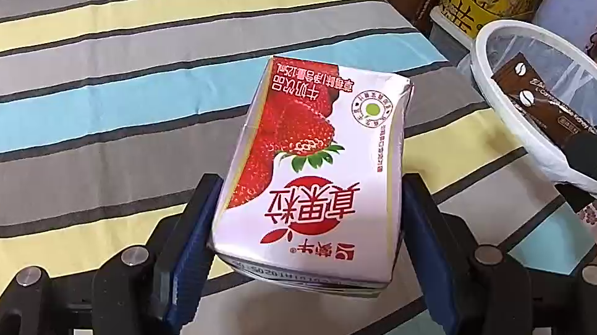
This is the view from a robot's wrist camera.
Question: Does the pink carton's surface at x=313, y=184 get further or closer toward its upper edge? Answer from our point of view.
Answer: Further.

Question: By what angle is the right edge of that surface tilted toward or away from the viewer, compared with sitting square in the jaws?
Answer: 1 deg away.

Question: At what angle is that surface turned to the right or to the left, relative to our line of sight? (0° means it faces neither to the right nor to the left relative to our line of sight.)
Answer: 2 deg right.

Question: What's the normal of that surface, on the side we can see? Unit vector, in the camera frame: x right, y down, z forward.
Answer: x=-0.01, y=-0.43, z=-0.91

